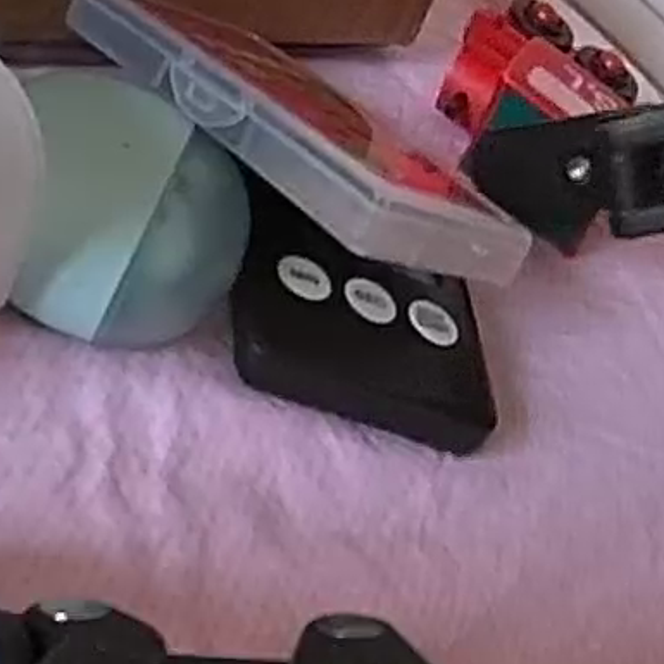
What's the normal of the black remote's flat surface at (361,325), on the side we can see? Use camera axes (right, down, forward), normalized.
x=0.48, y=-0.61, z=-0.63
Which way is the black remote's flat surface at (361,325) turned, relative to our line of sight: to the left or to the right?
To the right.
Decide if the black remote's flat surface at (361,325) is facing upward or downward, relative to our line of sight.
Upward.
